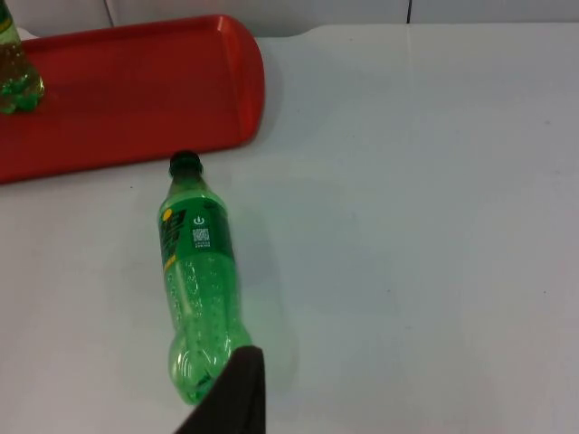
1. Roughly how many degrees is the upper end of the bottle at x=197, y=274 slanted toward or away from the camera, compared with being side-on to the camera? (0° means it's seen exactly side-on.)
Away from the camera by 35°
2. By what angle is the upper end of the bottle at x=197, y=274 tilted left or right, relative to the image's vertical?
Left by 5°
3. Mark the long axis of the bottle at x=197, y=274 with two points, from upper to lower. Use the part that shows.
x=185, y=151 and x=209, y=402
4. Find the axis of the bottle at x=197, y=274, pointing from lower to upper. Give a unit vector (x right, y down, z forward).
(-0.18, -0.77, 0.61)
